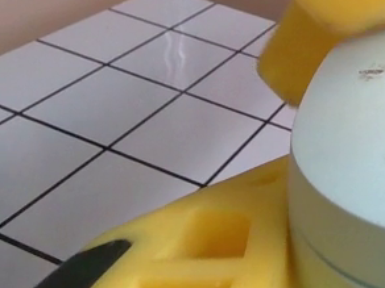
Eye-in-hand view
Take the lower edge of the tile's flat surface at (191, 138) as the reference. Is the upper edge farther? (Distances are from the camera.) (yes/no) yes
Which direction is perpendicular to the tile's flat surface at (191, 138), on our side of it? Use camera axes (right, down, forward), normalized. [-0.04, -0.77, -0.64]
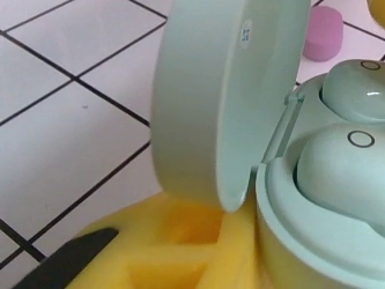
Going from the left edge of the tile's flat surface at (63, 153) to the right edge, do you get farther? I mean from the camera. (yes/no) no
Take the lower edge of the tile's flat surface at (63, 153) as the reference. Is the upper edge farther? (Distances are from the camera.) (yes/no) yes
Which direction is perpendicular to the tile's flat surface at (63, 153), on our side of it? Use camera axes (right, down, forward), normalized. [-0.14, -0.62, -0.77]
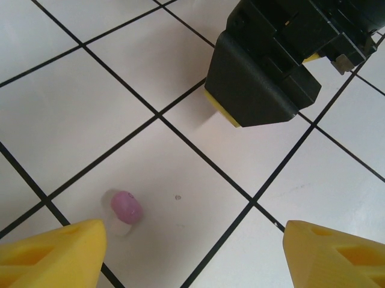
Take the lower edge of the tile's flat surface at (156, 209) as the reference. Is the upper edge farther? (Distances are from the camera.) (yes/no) yes
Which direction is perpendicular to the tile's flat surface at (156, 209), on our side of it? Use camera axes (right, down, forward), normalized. [0.17, -0.44, -0.88]
